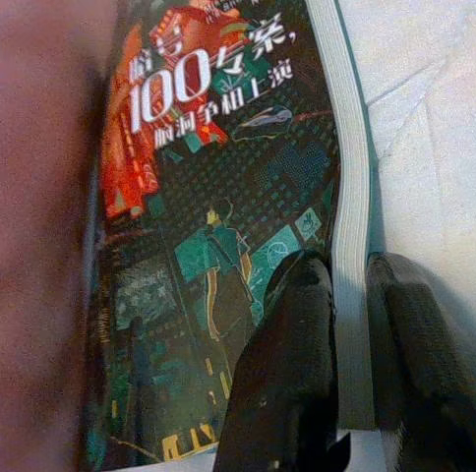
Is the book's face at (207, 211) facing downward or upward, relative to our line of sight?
upward
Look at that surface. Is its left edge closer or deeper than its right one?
deeper
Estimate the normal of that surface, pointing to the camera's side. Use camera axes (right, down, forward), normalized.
[-0.62, -0.22, -0.75]
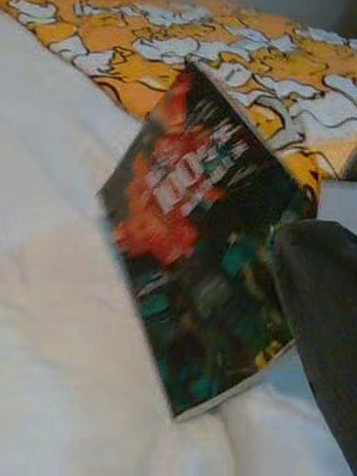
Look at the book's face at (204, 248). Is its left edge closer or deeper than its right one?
deeper
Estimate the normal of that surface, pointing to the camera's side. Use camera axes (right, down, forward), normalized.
[-0.76, -0.17, -0.62]
